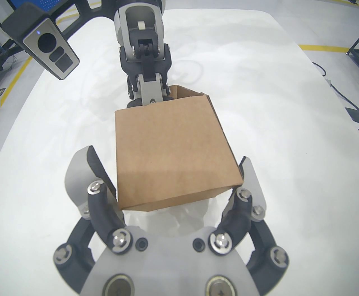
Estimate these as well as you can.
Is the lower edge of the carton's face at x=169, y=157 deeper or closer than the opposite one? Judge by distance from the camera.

closer

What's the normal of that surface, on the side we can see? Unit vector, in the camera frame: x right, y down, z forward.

x=-0.01, y=-0.45, z=-0.90

